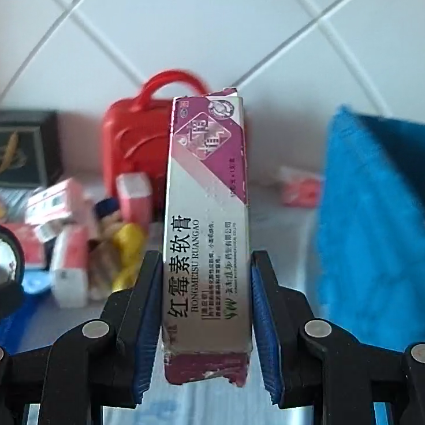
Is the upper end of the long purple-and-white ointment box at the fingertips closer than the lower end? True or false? false
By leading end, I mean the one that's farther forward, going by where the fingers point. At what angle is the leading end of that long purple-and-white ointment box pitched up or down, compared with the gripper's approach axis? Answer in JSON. {"direction": "up", "degrees": 47}
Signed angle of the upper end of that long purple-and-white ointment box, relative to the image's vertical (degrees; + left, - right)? -2
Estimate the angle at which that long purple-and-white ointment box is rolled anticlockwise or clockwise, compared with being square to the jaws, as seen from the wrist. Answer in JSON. {"direction": "clockwise", "degrees": 3}
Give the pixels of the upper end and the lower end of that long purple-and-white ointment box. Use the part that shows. column 214, row 89 and column 204, row 386
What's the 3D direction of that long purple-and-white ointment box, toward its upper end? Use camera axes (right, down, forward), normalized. [0.03, -0.93, 0.36]
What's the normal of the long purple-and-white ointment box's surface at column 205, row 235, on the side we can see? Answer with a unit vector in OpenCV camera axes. [-0.03, -0.36, -0.93]
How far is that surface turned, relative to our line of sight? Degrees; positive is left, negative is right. 3
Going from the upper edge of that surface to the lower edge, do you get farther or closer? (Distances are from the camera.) closer
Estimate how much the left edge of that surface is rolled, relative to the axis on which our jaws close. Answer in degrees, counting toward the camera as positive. -3
